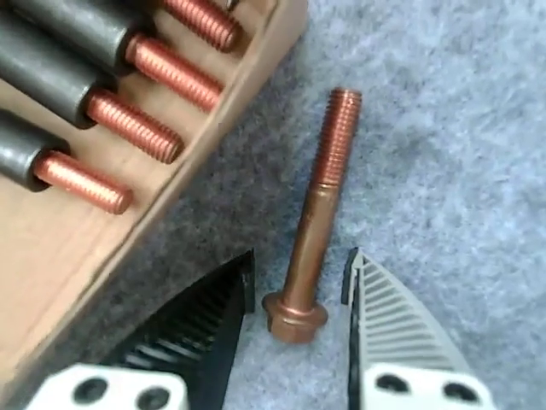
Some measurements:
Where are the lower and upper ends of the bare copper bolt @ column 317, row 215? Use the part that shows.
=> column 287, row 342 and column 348, row 89
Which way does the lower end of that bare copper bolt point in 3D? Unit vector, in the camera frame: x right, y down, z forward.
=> (-0.20, 0.95, 0.25)
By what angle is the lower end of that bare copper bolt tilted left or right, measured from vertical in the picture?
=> left by 14 degrees
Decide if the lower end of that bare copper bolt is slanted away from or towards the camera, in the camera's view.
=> away
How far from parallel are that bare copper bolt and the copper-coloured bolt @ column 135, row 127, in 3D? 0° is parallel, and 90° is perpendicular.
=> 69 degrees
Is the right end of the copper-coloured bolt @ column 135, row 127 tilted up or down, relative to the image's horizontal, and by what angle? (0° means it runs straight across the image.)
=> down by 32 degrees
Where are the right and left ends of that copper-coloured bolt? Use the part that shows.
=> column 179, row 154 and column 87, row 97
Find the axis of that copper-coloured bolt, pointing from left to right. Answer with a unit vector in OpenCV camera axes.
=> (0.85, 0.52, 0.10)
